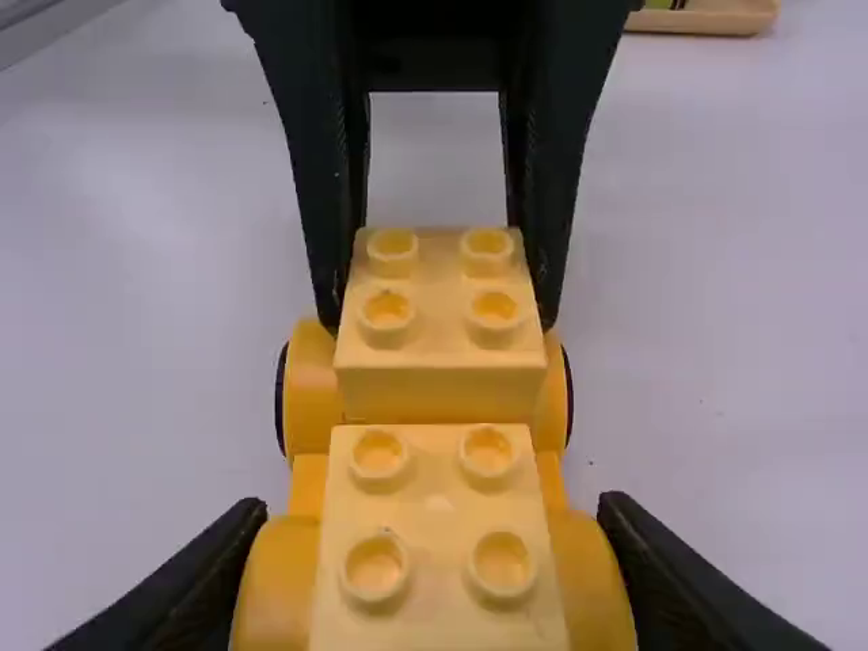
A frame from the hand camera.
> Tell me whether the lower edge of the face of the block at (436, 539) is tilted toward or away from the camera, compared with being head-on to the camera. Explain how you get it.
Normal (right, down, forward): x=0.02, y=-0.71, z=-0.70
Result: Toward.
